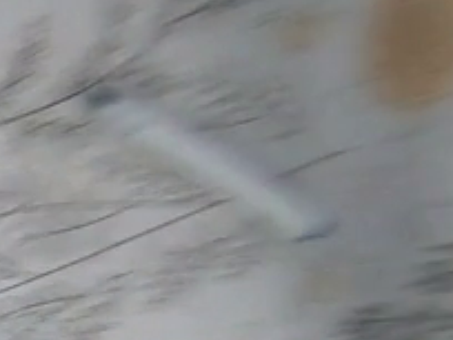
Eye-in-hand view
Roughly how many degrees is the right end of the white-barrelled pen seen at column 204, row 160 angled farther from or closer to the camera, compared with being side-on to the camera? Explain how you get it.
Ends: right column 328, row 233; left column 88, row 91
Axis, left to right (right, down, forward): [0.65, 0.45, 0.62]
Result: 37° farther
